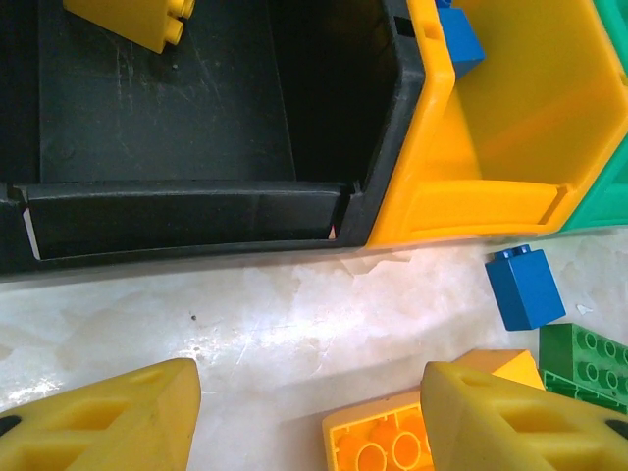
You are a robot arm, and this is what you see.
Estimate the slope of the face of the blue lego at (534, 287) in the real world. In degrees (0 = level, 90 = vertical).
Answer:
1 degree.
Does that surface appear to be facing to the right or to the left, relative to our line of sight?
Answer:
Right.
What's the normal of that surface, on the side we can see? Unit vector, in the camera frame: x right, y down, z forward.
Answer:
[0.42, -0.26, -0.87]
